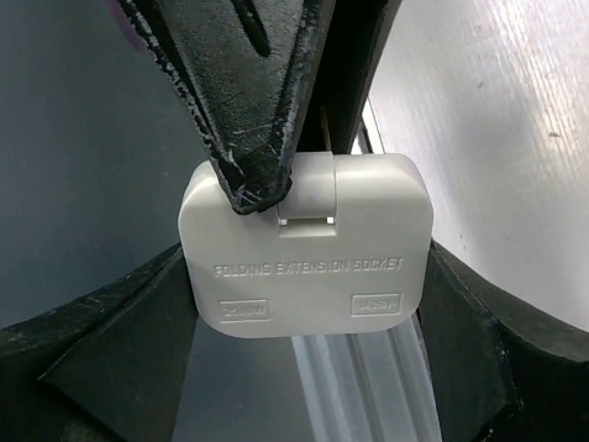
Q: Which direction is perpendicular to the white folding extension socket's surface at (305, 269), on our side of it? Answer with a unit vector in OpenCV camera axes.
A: (-0.05, 0.58, -0.82)
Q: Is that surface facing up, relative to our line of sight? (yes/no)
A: No.
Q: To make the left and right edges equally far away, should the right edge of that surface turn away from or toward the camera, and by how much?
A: Turn it away from the camera by 2°.
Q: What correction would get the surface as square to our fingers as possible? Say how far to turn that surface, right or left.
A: Turn it left by 1°.
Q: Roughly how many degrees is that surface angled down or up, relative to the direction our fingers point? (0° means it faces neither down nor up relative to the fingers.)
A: Up by 19°.
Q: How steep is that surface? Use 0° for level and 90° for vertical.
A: 43°.
